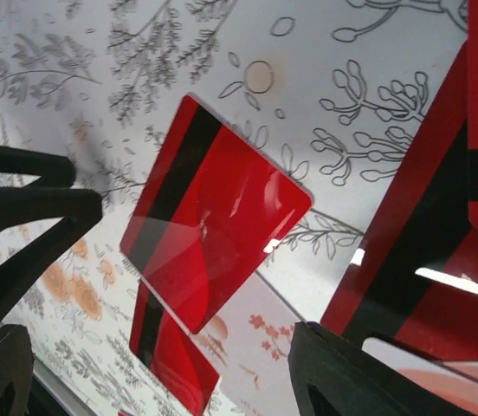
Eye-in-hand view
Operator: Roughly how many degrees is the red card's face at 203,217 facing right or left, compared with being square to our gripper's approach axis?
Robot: left by 43°
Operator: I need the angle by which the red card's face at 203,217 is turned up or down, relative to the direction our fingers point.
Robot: 0°
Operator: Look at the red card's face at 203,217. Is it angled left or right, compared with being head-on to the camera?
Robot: left
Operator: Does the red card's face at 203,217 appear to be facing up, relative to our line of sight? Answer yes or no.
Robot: no
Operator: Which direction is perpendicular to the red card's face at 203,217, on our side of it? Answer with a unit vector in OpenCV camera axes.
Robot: (-0.55, 0.31, -0.77)
